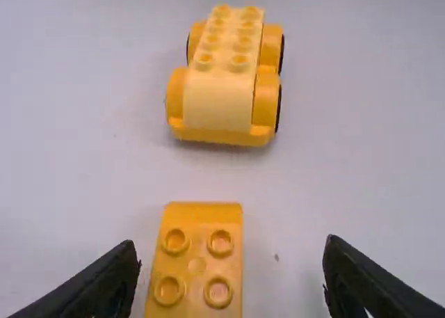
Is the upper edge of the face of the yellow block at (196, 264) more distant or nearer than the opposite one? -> more distant
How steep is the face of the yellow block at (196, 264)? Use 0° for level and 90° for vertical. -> 3 deg
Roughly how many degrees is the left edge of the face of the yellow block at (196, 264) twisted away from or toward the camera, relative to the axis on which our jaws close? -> 0 deg
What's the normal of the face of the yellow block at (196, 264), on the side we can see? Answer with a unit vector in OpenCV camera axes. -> (-0.03, -0.52, -0.85)
